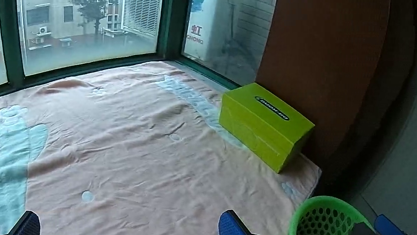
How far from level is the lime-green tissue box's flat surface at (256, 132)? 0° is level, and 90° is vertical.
84 degrees.

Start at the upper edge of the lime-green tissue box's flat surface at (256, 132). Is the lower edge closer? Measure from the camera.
No.

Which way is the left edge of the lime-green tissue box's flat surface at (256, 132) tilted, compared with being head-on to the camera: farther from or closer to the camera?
Farther.

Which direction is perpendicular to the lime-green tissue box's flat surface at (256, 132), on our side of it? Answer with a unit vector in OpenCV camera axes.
[-0.71, 0.27, -0.65]

